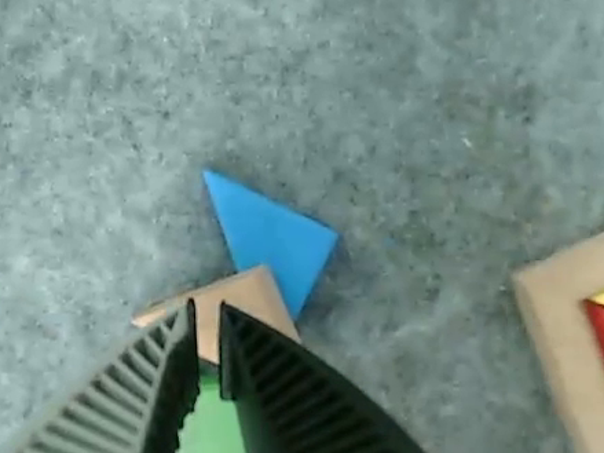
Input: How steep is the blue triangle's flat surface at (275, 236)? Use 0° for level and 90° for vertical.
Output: 1°.
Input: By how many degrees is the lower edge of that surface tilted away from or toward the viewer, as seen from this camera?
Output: 5° away.
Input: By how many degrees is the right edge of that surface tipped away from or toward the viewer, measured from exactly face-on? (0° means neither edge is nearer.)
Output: 4° away.
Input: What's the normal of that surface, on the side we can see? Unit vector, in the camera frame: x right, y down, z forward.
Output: [0.10, 0.07, -0.99]
